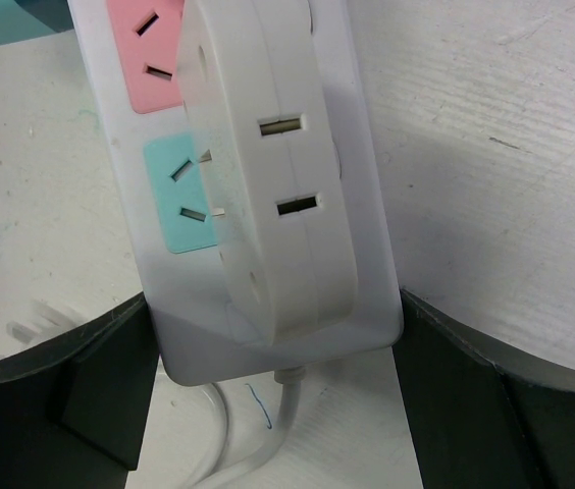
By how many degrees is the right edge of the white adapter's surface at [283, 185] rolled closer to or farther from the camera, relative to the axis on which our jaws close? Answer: farther by 6 degrees
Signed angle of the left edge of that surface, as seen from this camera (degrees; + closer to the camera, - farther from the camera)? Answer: 6
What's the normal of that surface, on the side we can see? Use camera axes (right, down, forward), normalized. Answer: x=0.12, y=0.12, z=-0.99
